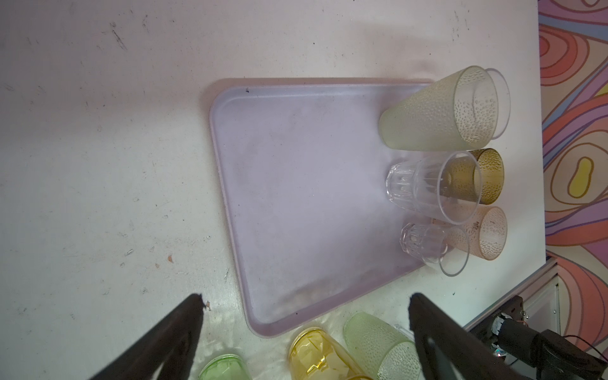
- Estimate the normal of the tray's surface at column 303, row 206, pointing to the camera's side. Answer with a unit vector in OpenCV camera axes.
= x=0.40, y=0.07, z=-0.91
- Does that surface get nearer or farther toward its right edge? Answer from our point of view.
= farther
